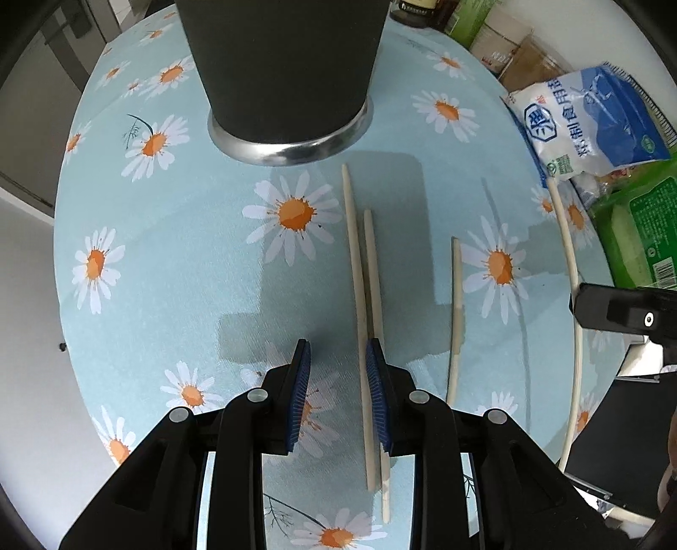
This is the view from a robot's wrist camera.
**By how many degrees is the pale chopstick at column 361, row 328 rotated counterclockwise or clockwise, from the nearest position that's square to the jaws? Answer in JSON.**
{"direction": "counterclockwise", "degrees": 5}

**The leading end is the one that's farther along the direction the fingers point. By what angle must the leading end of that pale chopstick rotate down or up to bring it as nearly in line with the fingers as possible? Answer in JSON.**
{"turn": "down", "degrees": 65}

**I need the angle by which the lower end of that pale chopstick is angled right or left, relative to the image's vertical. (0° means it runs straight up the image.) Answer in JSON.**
{"direction": "right", "degrees": 4}

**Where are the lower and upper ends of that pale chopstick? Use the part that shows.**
column 371, row 492 and column 346, row 164

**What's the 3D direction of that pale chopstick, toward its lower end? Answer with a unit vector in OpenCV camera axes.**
(0.07, 0.98, -0.19)

